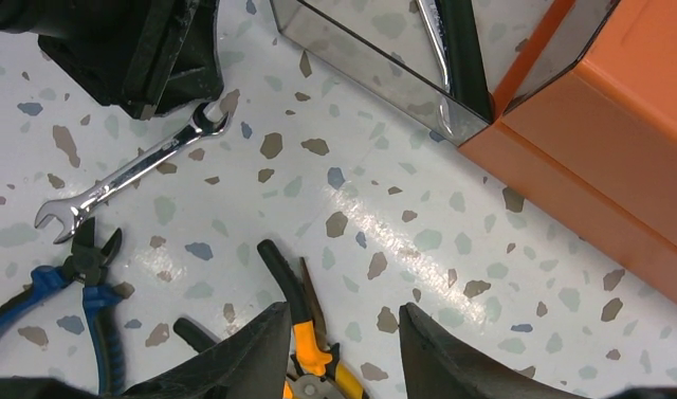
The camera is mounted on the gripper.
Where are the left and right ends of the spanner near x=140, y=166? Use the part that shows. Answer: x=42, y=232 and x=228, y=108
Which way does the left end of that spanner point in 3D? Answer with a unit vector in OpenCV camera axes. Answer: [-0.83, 0.55, -0.09]
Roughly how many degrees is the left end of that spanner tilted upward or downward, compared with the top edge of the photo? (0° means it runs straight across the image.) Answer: down by 34 degrees
